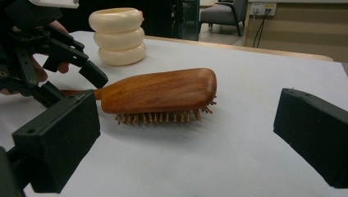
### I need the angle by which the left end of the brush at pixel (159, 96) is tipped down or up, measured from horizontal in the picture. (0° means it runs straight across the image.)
Down by 11°.

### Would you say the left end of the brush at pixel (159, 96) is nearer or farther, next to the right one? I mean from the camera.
Farther.

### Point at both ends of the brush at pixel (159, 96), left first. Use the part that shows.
(98, 108) and (217, 85)

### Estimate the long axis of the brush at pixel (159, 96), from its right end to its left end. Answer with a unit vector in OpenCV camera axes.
[-0.96, 0.18, 0.20]

